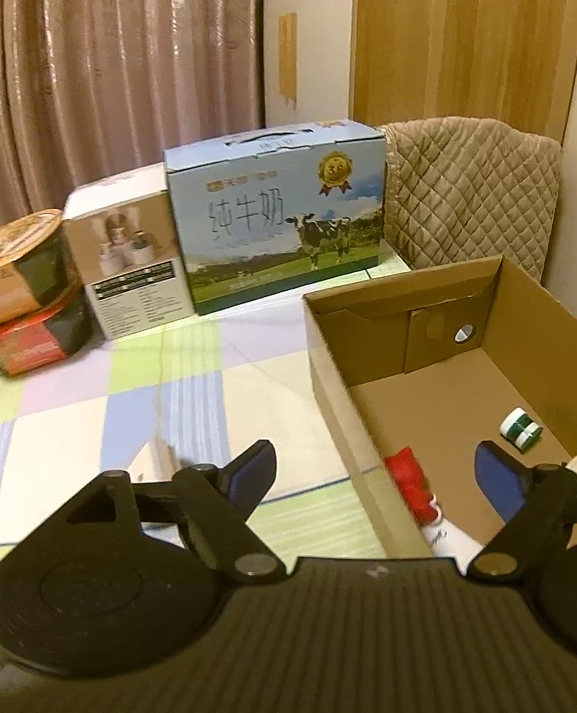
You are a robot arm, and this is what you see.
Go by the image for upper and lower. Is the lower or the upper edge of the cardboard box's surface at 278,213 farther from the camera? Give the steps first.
Normal (right, down, forward): (0.33, 0.63, -0.70)
Result: Lower

